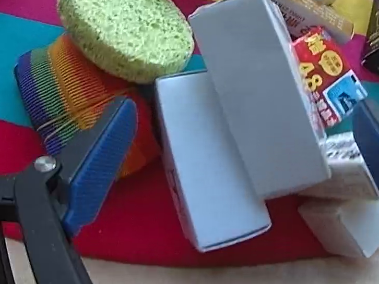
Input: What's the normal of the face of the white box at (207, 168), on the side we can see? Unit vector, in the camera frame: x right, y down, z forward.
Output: [0.21, -0.10, -0.97]
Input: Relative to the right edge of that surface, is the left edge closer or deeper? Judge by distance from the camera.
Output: Closer
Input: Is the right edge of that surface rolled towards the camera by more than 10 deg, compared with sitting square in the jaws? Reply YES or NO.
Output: NO
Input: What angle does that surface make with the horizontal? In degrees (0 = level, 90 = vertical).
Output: 1 deg
